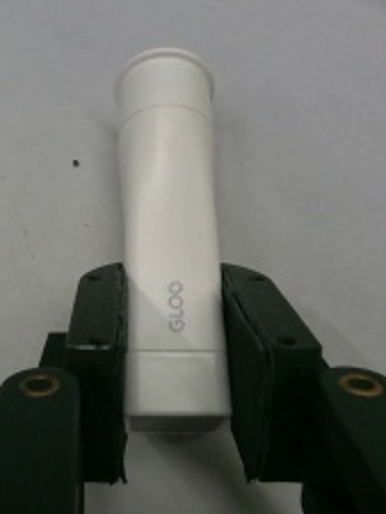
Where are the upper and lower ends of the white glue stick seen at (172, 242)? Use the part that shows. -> (162, 48) and (182, 428)
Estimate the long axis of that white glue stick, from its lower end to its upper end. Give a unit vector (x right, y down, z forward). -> x=-0.07, y=-0.89, z=0.44
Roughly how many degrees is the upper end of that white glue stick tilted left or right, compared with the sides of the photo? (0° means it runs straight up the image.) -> left by 3 degrees
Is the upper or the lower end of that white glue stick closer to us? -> the lower end
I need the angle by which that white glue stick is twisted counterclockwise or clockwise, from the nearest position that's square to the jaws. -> counterclockwise by 1 degree
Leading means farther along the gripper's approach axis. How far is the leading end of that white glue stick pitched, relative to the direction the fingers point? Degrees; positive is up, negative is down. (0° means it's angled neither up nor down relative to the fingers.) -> 47
